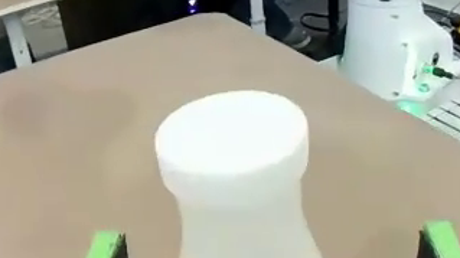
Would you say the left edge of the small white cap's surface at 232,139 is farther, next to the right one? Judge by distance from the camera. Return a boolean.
true
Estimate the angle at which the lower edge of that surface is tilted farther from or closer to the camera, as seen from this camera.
58° closer
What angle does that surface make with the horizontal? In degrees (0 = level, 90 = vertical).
0°
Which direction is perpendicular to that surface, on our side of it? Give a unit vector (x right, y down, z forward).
x=-0.10, y=-0.85, z=-0.51
